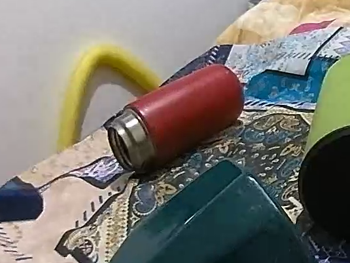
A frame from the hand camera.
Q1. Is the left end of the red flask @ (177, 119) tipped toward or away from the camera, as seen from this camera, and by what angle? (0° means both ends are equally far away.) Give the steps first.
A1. Ends: left (114, 157); right (241, 83)
Axis, right to left (right, down, forward): [-0.79, 0.44, -0.42]
Result: Toward the camera by 27°

